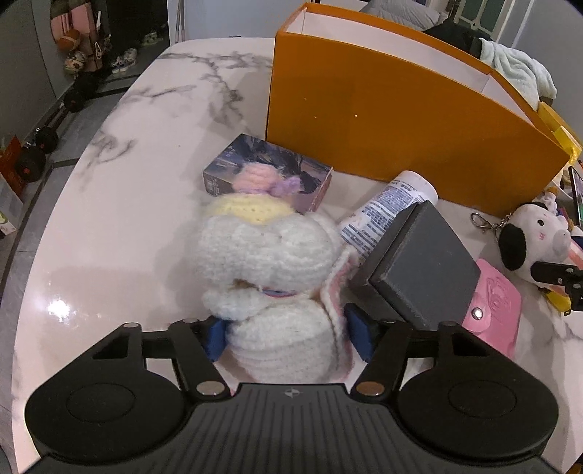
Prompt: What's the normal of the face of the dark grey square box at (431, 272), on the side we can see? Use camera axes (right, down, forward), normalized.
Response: (0.35, -0.32, -0.88)

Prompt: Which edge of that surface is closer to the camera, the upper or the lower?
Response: the lower edge

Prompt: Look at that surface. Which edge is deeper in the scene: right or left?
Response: the right edge

